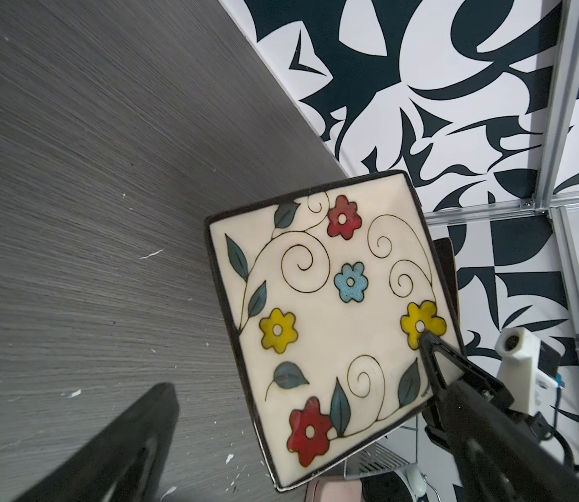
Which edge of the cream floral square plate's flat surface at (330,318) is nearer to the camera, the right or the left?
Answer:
left
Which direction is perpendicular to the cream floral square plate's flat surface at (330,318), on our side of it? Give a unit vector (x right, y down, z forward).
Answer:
[0.22, -0.13, -0.97]
